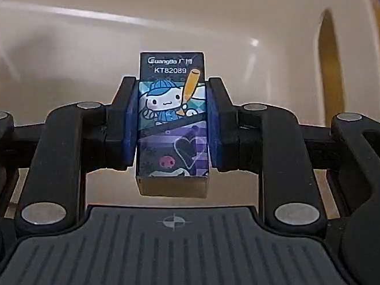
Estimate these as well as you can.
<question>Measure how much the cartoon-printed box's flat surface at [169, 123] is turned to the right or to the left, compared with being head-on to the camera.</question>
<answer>6 degrees left</answer>
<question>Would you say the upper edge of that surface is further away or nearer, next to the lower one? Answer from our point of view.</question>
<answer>further away</answer>
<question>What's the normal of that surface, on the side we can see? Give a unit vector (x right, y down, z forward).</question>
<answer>x=-0.05, y=-0.45, z=-0.89</answer>
